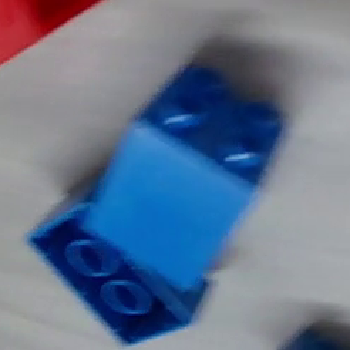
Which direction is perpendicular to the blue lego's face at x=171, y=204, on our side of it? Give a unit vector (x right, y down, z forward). [-0.37, 0.51, -0.77]
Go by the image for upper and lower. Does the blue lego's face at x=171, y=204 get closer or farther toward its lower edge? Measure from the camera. Farther.
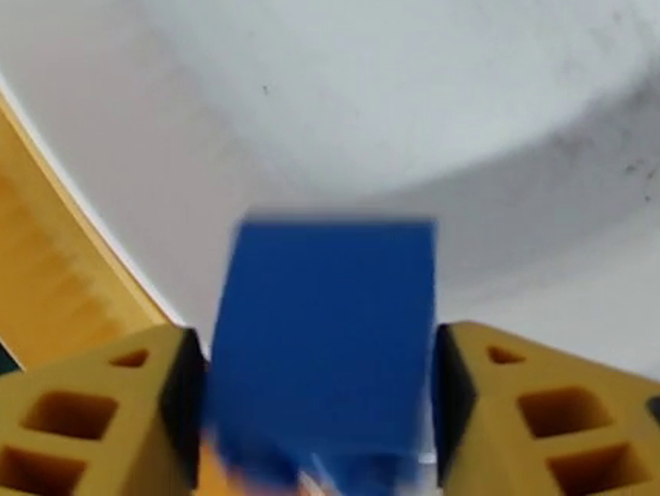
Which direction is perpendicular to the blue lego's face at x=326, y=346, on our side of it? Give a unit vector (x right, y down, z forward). [-0.06, -0.52, -0.85]
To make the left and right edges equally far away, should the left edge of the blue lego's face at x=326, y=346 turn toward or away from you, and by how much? Turn it toward me by 4°.
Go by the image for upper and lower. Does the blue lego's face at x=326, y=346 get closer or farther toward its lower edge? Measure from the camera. Closer.
